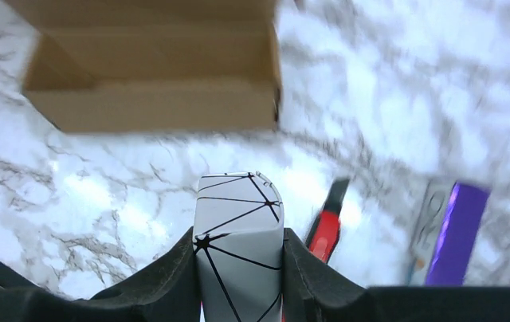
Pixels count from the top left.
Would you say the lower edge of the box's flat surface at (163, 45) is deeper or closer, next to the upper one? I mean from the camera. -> Deeper
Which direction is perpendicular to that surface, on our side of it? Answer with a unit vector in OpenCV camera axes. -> (0.04, 0.92, -0.38)
